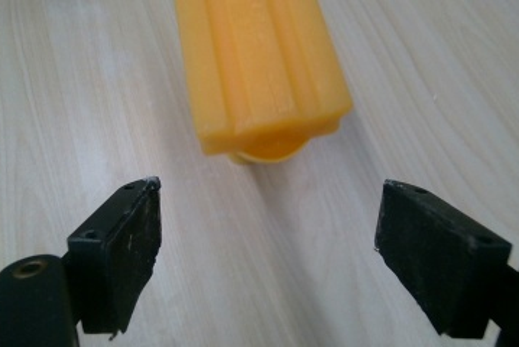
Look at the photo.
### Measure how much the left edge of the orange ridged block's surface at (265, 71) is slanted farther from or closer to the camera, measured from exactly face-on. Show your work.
Normal (right, down, forward): [0.07, -0.29, -0.95]
Result: 6 degrees closer

